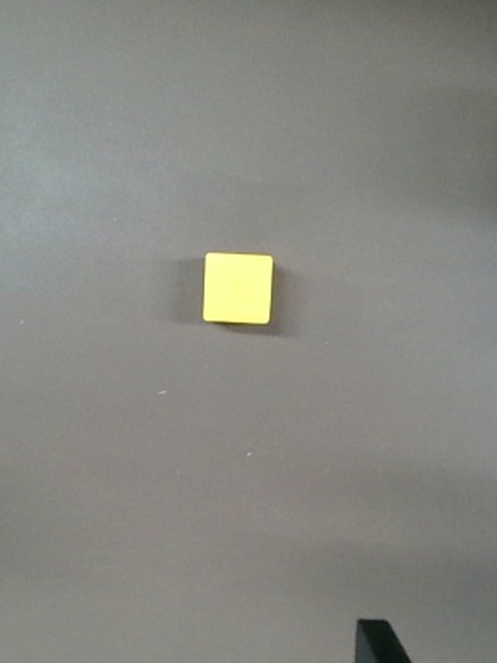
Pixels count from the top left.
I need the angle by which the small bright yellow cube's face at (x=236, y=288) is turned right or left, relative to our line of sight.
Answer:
3 degrees right
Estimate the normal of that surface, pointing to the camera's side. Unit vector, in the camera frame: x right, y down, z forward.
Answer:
x=0.07, y=0.03, z=-1.00
